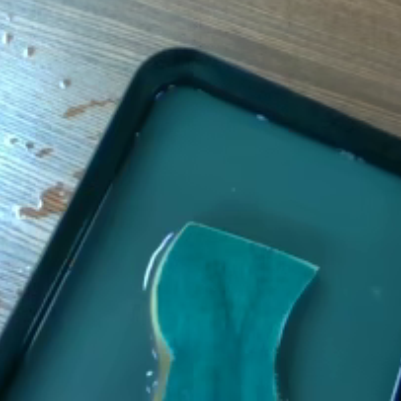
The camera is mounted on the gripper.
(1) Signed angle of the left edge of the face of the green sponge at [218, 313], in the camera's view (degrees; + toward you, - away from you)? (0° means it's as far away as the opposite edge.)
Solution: 2
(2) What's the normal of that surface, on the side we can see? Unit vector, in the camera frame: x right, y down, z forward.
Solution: [0.01, -0.11, -0.99]
